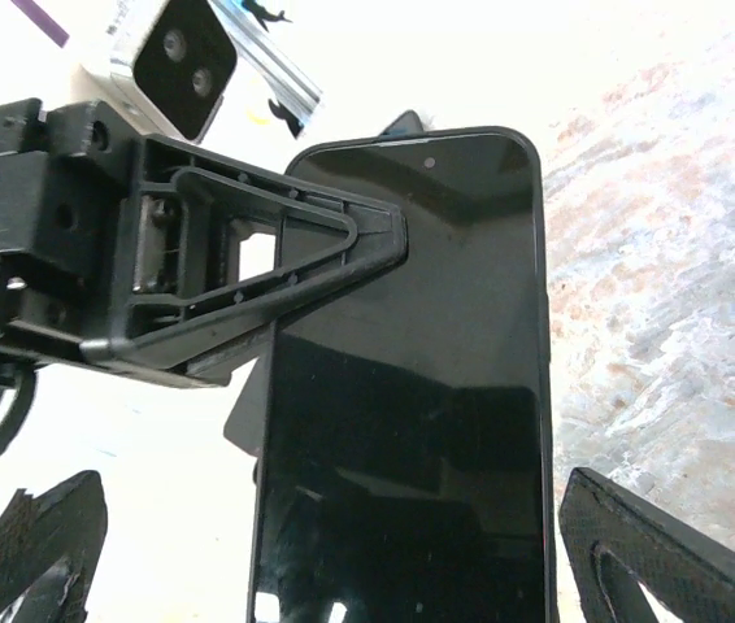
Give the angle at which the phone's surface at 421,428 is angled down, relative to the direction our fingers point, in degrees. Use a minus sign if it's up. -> -41
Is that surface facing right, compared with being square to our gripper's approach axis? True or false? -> false
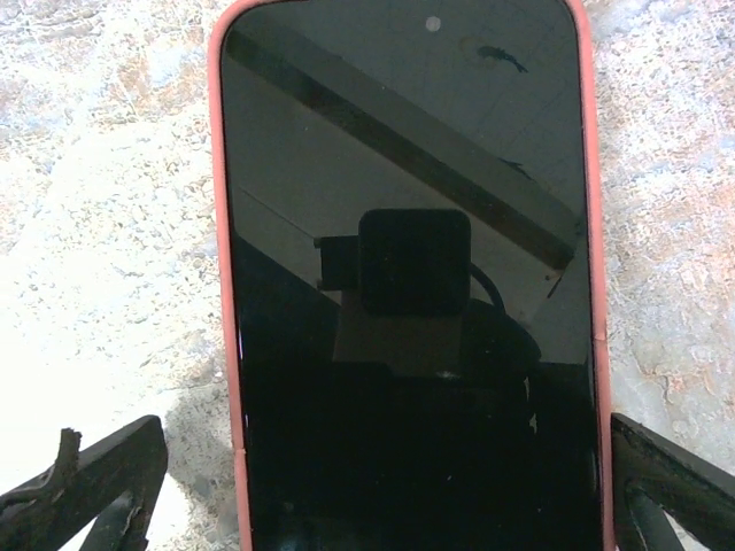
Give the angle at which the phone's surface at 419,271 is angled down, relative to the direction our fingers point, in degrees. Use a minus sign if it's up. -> -25
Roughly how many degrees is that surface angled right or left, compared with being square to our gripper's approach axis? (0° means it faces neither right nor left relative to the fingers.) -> left by 1°
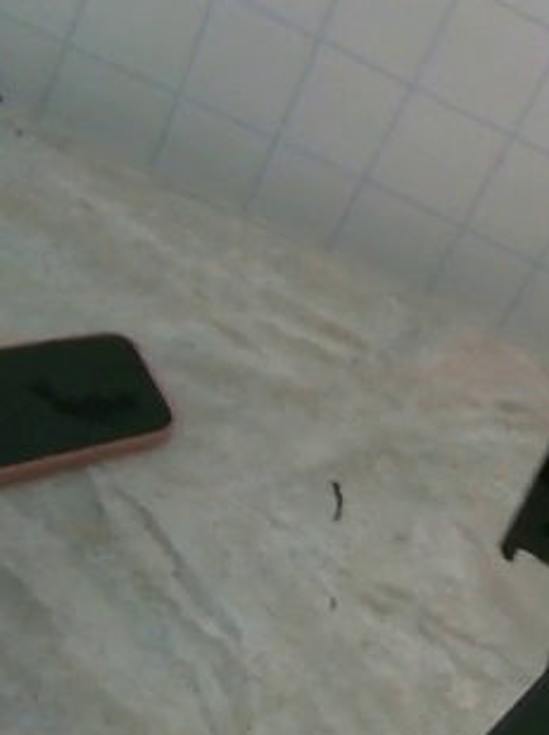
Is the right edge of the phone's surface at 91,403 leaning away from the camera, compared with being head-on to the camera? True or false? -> true
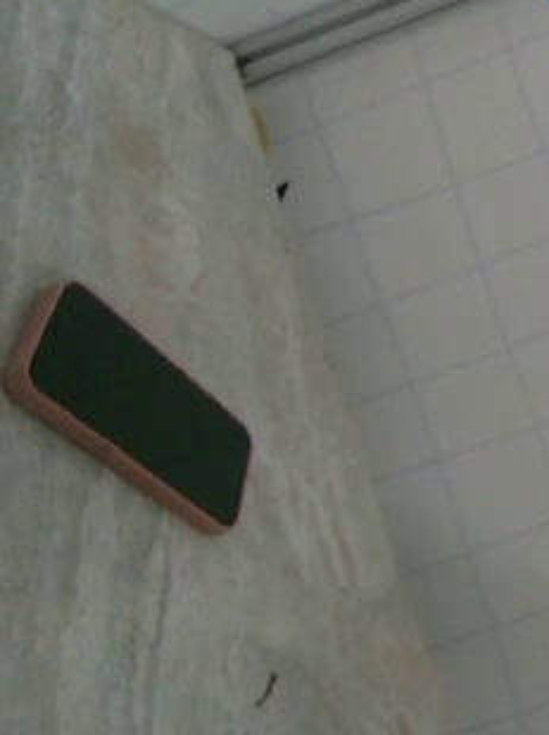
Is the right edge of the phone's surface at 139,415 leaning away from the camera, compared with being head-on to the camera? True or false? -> true
